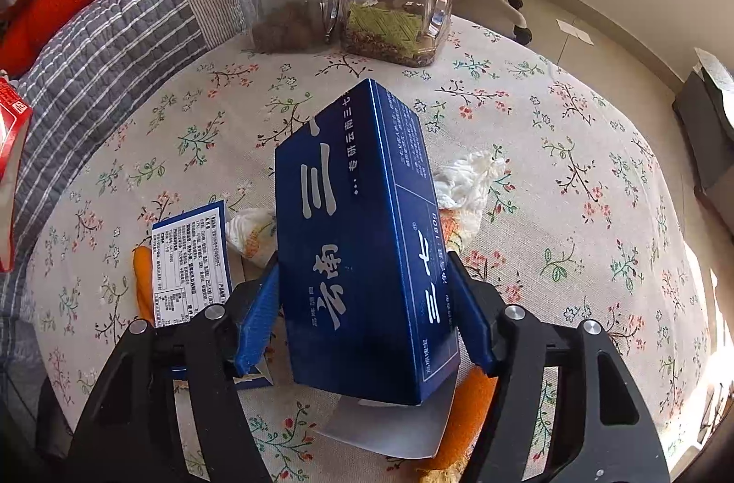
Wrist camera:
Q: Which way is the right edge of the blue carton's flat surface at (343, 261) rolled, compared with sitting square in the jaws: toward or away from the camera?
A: Toward.
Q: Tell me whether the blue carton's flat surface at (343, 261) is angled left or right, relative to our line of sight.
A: Left.
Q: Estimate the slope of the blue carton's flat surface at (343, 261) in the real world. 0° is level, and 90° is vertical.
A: 36°.
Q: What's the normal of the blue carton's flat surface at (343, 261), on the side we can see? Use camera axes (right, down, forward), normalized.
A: (-0.57, -0.05, -0.82)
